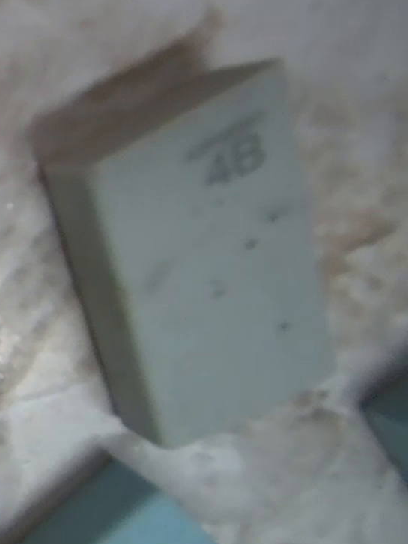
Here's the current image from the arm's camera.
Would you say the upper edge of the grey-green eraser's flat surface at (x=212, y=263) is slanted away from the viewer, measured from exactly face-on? Nope.
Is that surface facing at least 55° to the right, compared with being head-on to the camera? Nope.
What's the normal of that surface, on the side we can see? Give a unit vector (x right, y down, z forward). (0.69, 0.26, -0.68)
